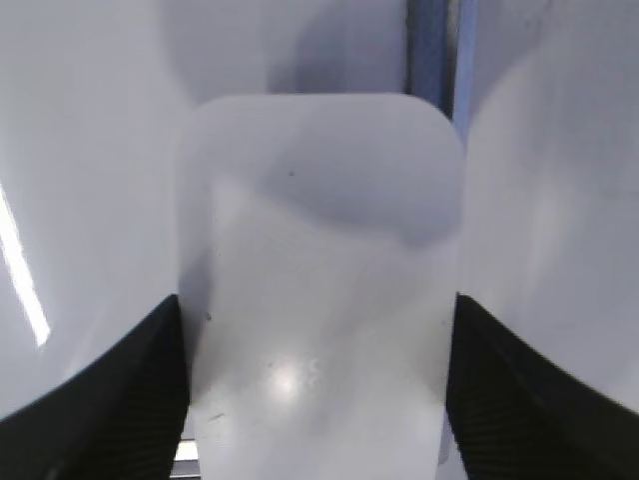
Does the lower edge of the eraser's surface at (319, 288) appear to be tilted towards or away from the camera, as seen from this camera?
Away from the camera.
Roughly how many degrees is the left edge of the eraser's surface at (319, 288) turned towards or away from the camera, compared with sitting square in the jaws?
Away from the camera by 1°.
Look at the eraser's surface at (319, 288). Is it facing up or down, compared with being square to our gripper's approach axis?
Up.
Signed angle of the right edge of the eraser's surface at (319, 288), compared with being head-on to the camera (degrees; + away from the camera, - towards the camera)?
0
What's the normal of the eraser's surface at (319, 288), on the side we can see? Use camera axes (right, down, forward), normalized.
[0.00, 0.30, -0.95]
